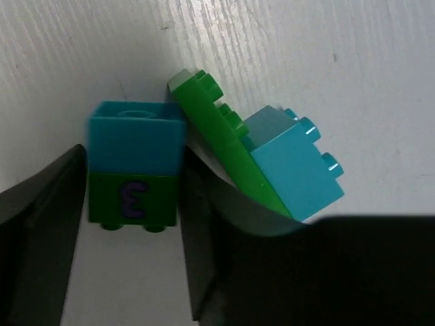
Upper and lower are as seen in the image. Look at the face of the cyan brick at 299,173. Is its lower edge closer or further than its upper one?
Further
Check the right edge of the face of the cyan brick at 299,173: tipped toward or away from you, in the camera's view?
Away from me
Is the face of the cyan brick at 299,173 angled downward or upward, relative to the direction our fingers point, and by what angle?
Upward by 42°
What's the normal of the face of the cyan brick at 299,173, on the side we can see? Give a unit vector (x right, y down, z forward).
(0.21, 0.29, -0.93)
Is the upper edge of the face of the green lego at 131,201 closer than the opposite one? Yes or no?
Yes
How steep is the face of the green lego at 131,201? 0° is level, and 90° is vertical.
1°
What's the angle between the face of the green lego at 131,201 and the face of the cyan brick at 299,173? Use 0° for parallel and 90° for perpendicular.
4°
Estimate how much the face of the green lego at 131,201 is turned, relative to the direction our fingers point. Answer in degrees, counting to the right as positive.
-1
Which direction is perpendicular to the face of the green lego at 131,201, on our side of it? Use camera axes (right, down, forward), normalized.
(0.18, 0.34, -0.92)
